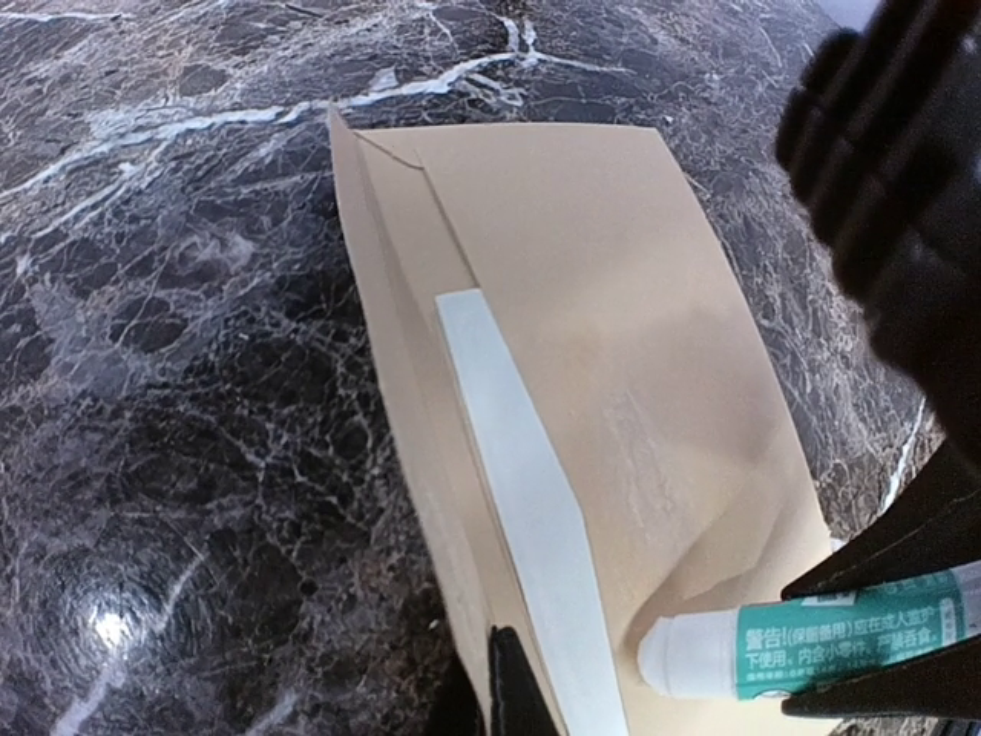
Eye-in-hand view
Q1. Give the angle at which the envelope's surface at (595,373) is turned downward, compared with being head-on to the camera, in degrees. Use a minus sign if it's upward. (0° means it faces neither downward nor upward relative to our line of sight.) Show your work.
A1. Normal (right, down, forward): (0.29, -0.32, -0.90)
Result: -21

